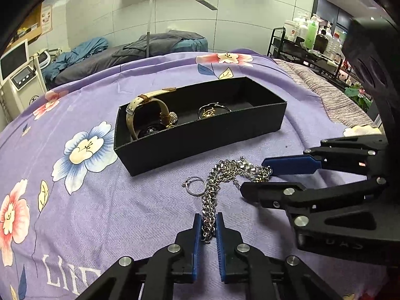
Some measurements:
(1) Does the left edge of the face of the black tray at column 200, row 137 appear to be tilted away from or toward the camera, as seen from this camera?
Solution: Toward the camera
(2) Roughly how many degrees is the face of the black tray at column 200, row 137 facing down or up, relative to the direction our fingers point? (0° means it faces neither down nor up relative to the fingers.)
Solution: 36 deg down
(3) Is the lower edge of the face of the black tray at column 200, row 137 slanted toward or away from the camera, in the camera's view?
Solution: Away from the camera
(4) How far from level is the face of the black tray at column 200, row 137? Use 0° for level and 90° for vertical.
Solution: 88 deg
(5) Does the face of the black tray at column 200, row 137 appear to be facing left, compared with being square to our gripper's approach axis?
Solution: No
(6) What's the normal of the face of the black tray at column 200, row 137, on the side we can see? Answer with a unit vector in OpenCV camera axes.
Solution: [0.34, 0.62, -0.70]
